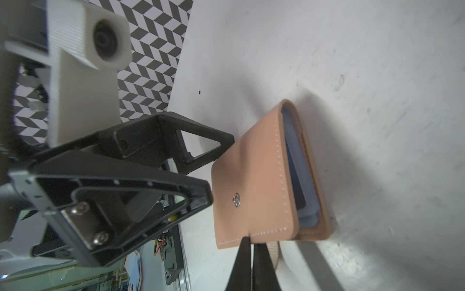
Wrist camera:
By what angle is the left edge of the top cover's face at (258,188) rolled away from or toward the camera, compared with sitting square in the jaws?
59° away

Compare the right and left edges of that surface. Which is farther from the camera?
left

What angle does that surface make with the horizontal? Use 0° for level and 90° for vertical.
7°

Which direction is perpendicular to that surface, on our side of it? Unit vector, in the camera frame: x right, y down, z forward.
(-0.88, -0.13, -0.46)

